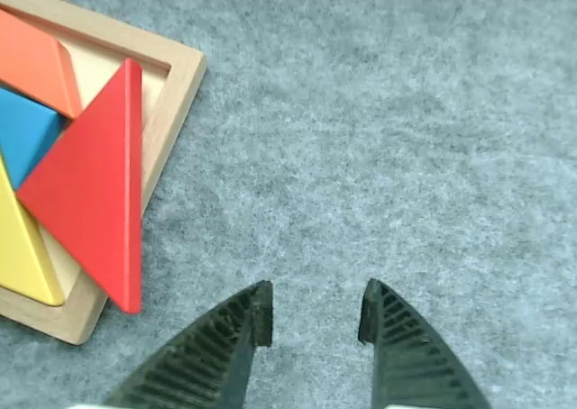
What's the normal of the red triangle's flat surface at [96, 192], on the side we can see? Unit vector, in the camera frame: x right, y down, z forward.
[-0.30, -0.18, -0.94]
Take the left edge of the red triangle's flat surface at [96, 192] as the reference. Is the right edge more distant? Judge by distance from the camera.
no
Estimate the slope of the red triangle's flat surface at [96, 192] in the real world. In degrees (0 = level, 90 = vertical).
15°
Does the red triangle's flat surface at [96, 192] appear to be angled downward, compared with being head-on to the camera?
no
